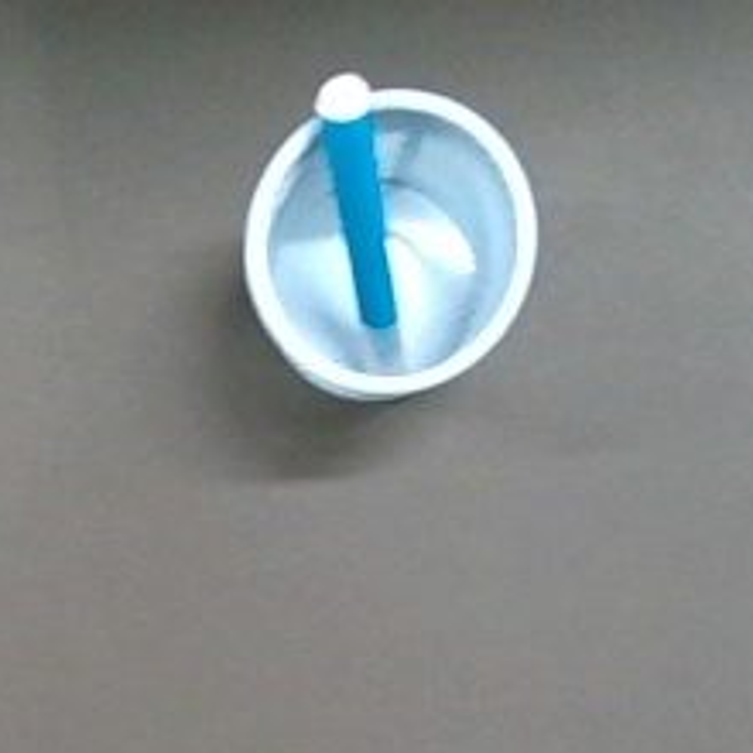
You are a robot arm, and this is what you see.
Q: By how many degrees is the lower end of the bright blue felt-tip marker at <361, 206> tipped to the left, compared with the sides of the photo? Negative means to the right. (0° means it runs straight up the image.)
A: -9
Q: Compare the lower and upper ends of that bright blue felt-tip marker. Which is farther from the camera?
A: the lower end
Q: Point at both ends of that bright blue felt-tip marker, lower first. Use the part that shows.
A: <380, 329> and <341, 75>
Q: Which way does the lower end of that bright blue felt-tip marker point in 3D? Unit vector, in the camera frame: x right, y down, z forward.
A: [0.12, 0.59, 0.80]
